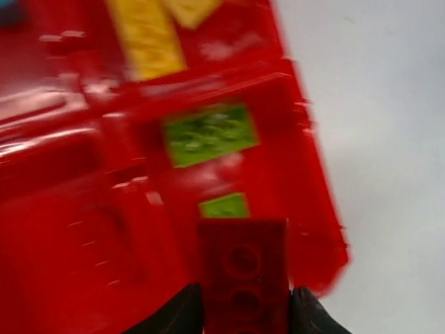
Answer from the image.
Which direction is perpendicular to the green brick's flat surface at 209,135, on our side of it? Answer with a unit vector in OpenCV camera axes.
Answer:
x=0.24, y=0.00, z=-0.97
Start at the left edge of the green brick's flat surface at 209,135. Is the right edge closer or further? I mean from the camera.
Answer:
Further.
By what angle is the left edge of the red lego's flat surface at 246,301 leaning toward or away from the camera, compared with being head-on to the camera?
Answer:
Away by 12 degrees.
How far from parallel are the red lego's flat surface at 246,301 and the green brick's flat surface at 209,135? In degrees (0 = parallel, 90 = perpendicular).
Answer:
29 degrees.
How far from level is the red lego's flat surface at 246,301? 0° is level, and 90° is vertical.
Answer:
29 degrees.
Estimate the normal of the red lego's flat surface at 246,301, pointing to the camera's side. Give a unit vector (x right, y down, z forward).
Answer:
x=-0.26, y=-0.01, z=-0.96
